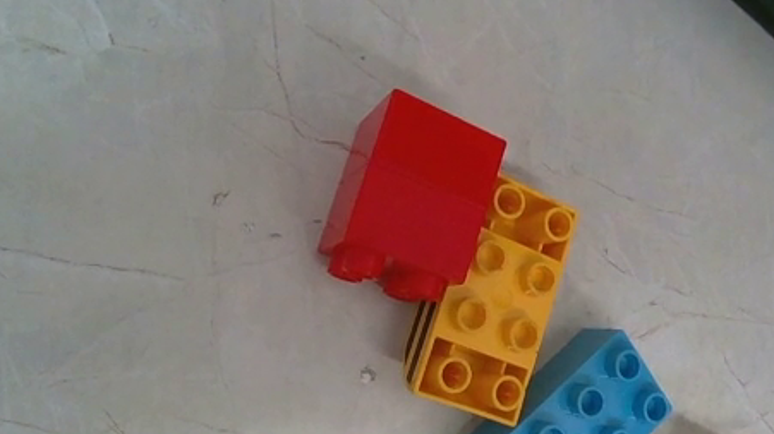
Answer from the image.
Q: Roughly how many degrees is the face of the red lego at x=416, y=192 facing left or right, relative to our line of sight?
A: 19 degrees right.
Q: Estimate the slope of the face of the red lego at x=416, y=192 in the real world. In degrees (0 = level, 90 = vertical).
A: 1 degree.
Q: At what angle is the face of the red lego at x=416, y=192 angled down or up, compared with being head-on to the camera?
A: 10 degrees up.
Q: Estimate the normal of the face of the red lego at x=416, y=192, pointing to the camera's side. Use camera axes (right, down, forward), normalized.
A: (0.28, -0.13, -0.95)
